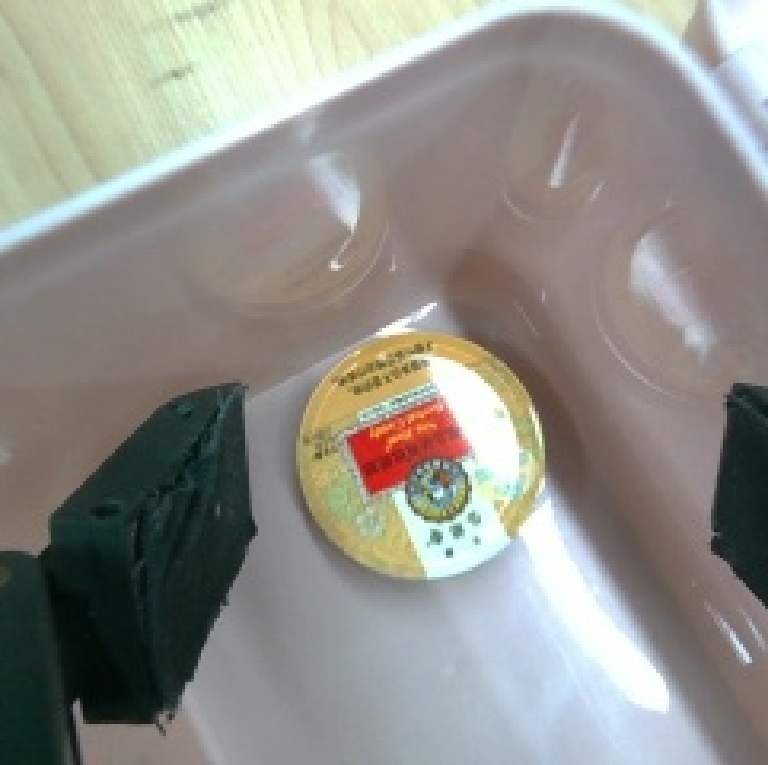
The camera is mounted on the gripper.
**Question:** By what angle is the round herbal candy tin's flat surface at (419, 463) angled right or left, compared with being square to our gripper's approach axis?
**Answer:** Right by 2 degrees.

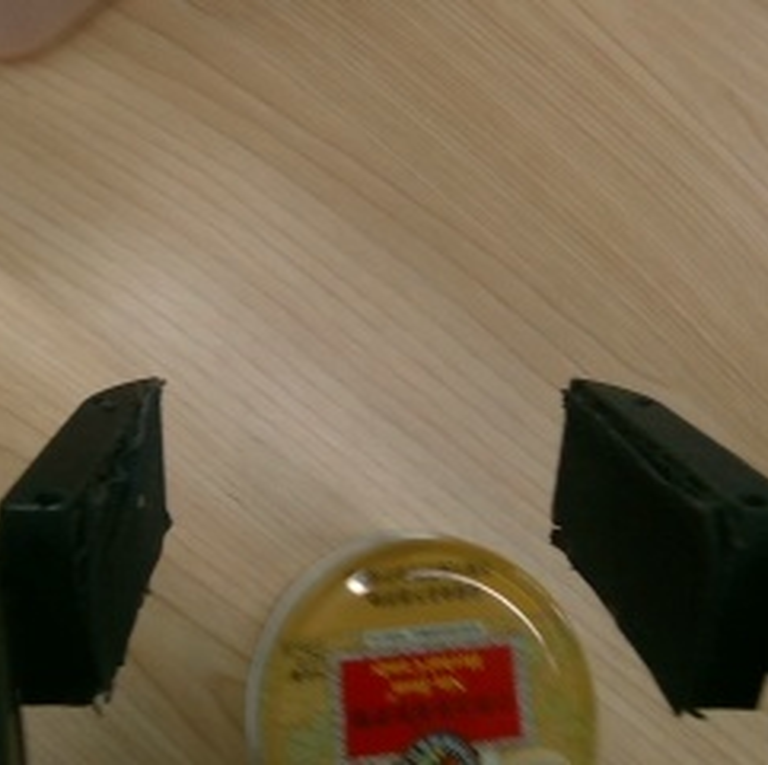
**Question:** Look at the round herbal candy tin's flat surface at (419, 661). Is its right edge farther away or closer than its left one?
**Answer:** Farther away.

